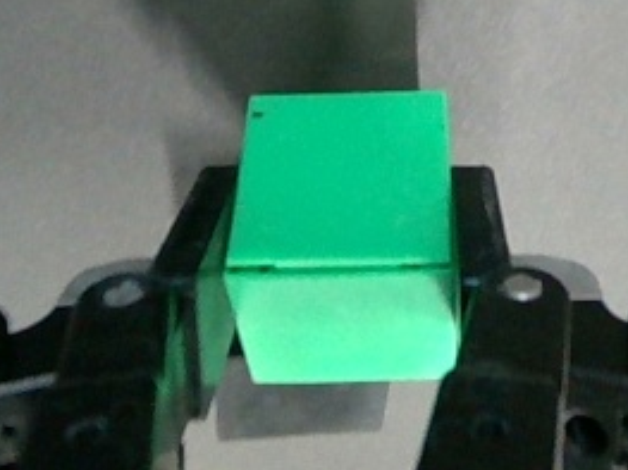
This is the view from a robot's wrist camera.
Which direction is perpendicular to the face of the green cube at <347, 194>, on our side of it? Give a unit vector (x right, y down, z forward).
[-0.08, -0.54, -0.83]
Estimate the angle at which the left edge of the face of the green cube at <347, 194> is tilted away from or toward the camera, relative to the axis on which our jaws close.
toward the camera by 1°
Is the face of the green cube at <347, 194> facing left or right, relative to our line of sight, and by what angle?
left by 4°
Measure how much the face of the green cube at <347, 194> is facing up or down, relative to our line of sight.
up by 35°
